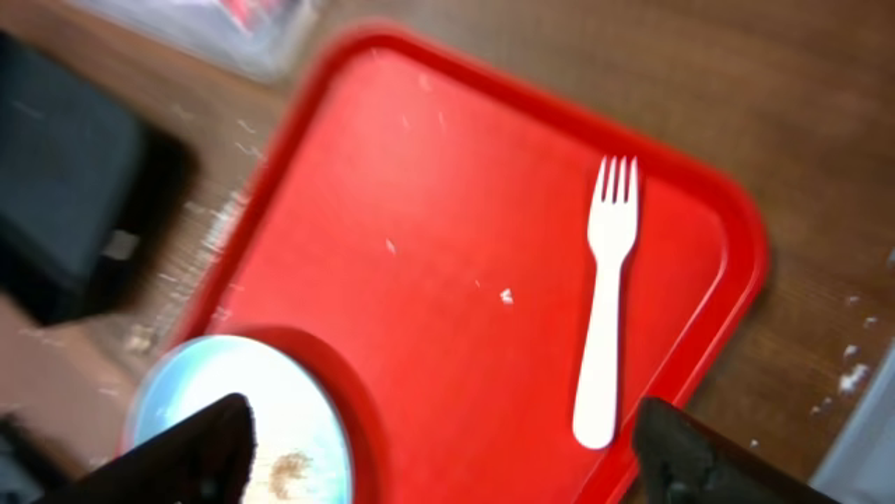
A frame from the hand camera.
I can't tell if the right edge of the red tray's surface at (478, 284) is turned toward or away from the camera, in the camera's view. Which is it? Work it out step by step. Normal (right, down, forward): x=-0.30, y=-0.05, z=-0.95
Result: Toward the camera.
